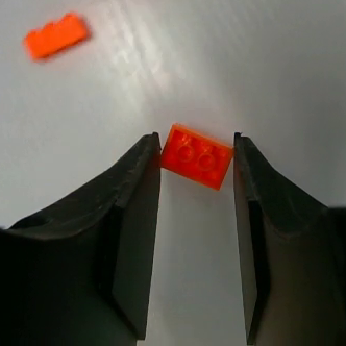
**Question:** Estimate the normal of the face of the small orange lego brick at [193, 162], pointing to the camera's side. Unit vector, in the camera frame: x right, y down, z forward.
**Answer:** (-0.09, 0.16, -0.98)

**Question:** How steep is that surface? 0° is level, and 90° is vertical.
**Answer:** 5 degrees

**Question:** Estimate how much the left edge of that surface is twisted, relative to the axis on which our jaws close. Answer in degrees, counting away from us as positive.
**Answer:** -1

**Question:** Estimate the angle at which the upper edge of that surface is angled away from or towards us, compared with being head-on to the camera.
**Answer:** 8 degrees towards

